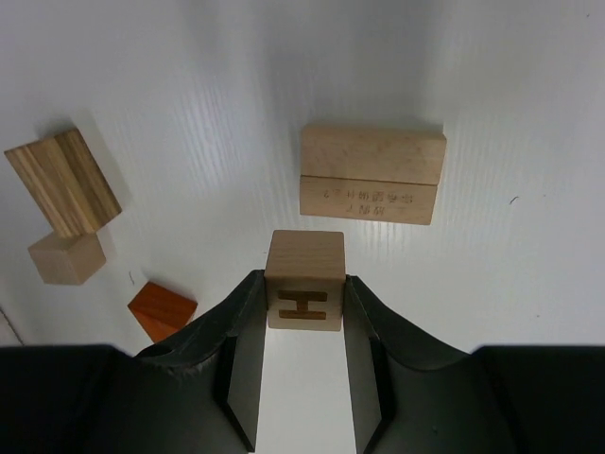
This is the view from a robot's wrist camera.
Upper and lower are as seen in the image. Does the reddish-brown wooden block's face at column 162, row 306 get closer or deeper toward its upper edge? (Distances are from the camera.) deeper
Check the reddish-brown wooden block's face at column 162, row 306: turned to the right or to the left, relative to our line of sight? right
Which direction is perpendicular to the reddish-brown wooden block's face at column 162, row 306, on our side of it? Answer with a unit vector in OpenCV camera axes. (0.40, -0.75, -0.52)
